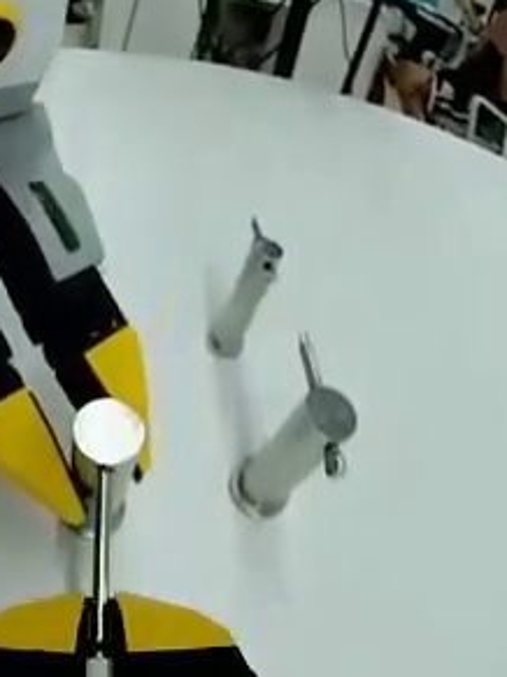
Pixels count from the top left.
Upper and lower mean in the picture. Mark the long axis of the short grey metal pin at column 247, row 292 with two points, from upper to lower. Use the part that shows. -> column 277, row 230 and column 216, row 354
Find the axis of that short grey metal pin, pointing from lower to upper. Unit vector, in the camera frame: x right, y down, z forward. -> x=0.36, y=-0.62, z=-0.70
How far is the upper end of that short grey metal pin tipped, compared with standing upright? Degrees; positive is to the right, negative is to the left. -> 1
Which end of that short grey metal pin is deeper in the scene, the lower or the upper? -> the lower end
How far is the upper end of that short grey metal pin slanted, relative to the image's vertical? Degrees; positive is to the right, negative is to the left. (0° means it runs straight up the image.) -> 26
